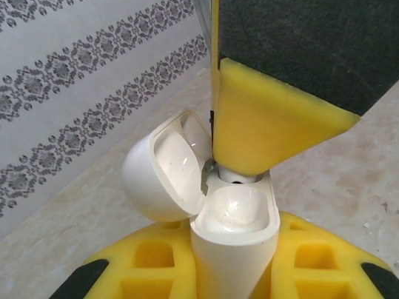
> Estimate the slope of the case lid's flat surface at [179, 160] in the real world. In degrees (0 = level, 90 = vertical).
71°
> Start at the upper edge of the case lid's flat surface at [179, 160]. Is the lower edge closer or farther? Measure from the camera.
closer
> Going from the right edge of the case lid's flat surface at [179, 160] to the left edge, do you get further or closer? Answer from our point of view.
closer
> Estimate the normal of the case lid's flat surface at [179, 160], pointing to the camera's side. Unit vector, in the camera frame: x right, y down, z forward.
(0.79, -0.52, -0.32)
